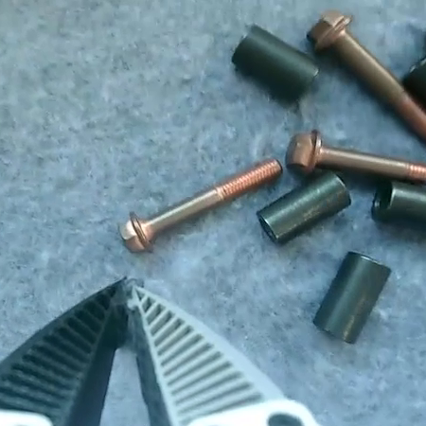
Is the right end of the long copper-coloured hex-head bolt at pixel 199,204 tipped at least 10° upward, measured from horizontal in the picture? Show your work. Ends: right 281,165; left 123,240
Result: Yep
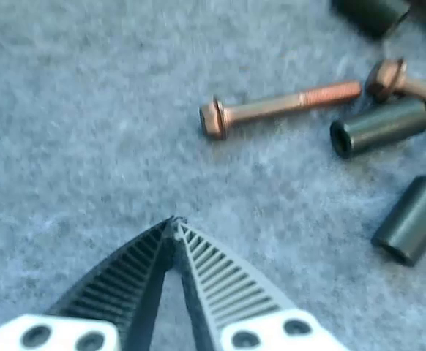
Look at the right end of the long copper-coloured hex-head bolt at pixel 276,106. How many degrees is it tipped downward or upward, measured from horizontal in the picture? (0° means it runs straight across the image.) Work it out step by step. Ends: right 361,88; left 201,122
Result: Upward by 12°
